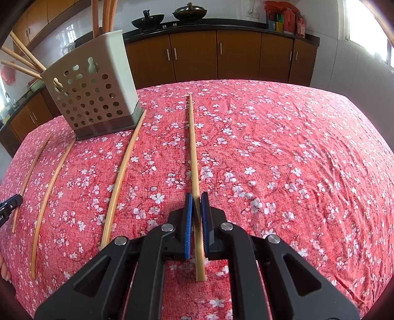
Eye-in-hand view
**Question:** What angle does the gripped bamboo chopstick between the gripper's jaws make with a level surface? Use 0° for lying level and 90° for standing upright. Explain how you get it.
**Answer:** Ends: upper x=190, y=93; lower x=201, y=281
Axis, lower to upper (right, down, forward): [-0.06, -0.76, 0.65]
Up: [-0.07, -0.64, -0.76]
Result: 0 deg

